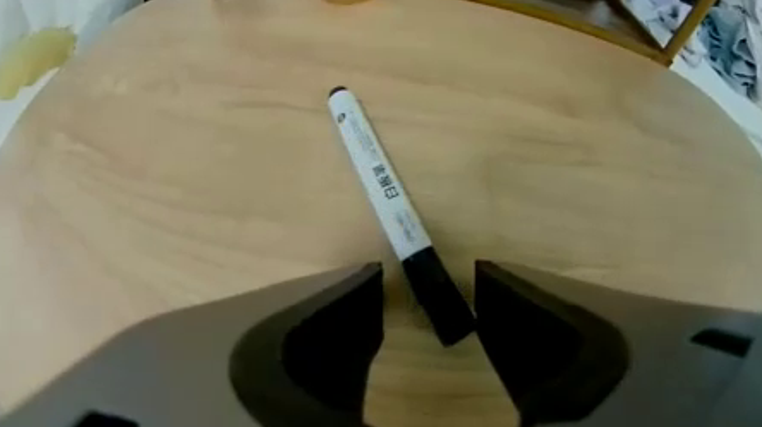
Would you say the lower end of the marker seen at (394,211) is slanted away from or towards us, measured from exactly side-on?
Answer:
towards
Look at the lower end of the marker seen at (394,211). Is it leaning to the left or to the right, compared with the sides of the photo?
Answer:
right
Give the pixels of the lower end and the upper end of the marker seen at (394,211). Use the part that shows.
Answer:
(461,339) and (338,87)
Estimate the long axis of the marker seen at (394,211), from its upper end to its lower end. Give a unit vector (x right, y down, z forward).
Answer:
[0.40, 0.86, -0.32]
